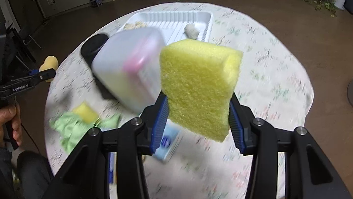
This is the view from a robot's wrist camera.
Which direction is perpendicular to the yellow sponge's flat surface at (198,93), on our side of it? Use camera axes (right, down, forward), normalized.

x=-0.58, y=0.42, z=-0.70

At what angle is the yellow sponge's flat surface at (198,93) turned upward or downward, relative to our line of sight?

Downward by 26 degrees

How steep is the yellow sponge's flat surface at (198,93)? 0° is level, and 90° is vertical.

60 degrees

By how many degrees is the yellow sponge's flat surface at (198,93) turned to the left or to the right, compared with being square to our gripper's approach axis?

To the left by 28 degrees

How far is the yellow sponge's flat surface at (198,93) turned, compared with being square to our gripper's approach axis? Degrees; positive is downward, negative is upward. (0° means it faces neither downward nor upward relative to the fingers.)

-2

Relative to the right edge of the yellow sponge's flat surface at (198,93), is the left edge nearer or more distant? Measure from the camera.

More distant

